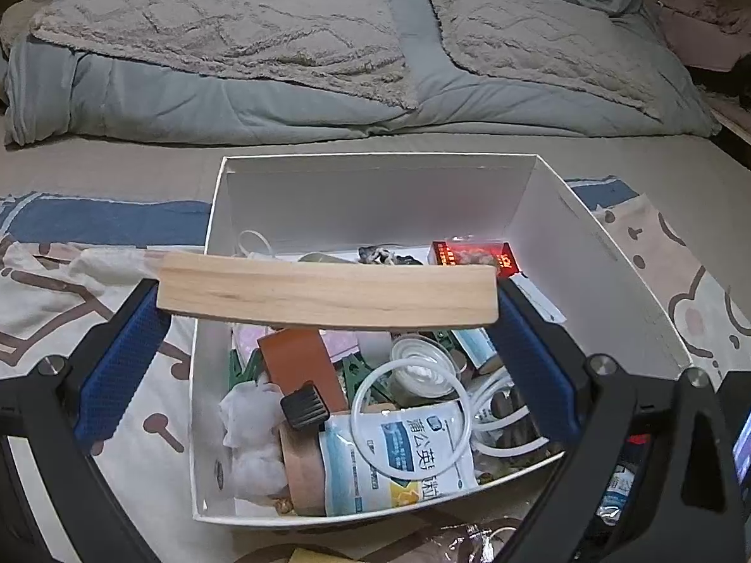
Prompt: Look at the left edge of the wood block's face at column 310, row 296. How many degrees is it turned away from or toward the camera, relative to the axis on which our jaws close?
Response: 2 degrees away

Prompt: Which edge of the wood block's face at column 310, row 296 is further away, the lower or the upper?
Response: Upper

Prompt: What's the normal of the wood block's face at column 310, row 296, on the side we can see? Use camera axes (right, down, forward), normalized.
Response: [0.10, -0.28, -0.96]

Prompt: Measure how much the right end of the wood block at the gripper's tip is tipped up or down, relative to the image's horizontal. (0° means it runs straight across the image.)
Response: 3 degrees down

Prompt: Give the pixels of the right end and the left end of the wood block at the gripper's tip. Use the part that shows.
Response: column 498, row 296 and column 158, row 281

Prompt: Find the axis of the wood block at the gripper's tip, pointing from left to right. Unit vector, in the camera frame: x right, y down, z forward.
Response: [1.00, 0.03, 0.09]

